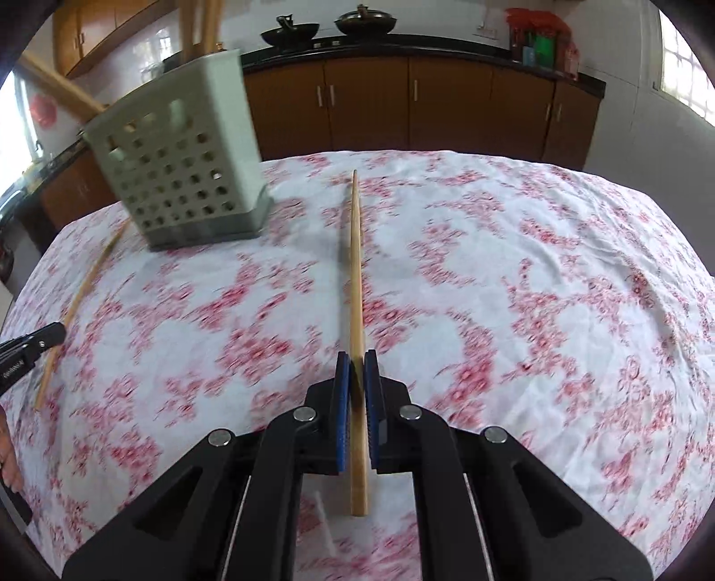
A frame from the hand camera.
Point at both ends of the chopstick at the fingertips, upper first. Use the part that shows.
354,170 and 359,516
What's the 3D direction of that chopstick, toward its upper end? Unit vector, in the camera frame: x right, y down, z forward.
(-0.01, -0.77, 0.64)
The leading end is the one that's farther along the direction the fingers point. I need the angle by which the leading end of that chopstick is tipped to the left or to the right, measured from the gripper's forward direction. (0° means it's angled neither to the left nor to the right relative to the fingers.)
1° left
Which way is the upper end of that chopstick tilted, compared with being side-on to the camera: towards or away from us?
away
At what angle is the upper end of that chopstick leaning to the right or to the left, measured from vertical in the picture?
1° left
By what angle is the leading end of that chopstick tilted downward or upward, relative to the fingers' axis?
35° up
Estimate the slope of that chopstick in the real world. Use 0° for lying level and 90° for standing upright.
0°
